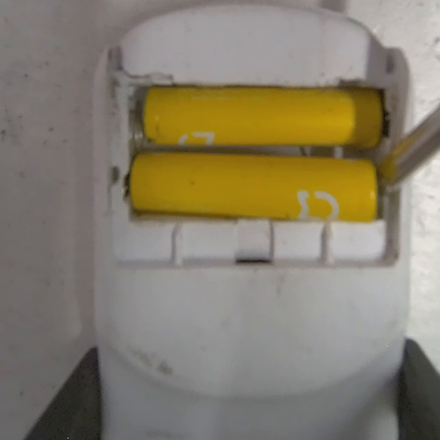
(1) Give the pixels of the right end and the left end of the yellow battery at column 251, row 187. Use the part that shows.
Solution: column 377, row 191 and column 128, row 183
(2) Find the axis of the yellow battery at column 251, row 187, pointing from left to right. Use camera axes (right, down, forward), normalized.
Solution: x=1.00, y=0.03, z=-0.08
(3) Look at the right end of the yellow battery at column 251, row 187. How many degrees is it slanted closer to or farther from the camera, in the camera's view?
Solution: closer by 1°
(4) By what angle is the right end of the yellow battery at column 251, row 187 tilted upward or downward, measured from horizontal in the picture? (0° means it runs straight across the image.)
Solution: down by 2°
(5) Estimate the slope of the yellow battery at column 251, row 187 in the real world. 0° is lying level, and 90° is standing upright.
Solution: 3°
